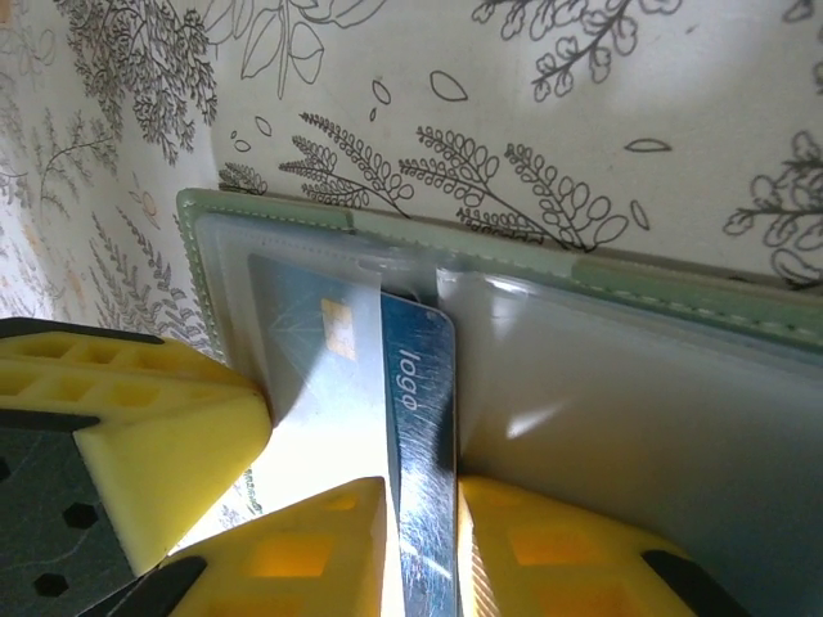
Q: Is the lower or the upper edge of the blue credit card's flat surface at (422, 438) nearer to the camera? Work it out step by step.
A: Normal (right, down, forward): x=-0.58, y=0.33, z=-0.74
Result: Upper
